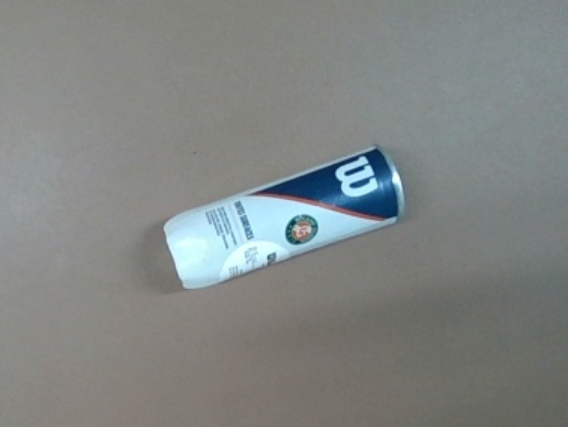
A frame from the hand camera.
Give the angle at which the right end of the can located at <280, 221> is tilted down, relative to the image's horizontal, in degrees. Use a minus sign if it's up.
-19

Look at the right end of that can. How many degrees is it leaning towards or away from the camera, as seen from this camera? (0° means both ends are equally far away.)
9° away from the camera

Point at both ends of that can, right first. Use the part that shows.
<399, 179> and <173, 259>

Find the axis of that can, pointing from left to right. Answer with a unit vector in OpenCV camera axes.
(0.93, -0.32, 0.17)

